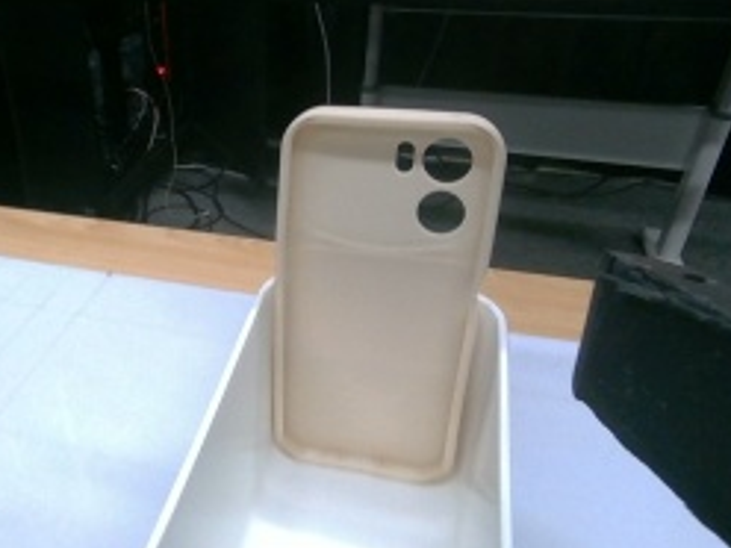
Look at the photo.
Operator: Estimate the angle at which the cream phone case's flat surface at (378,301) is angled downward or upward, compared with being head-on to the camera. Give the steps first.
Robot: Normal (right, down, forward): (-0.09, 0.43, -0.90)
Result: Down by 28°
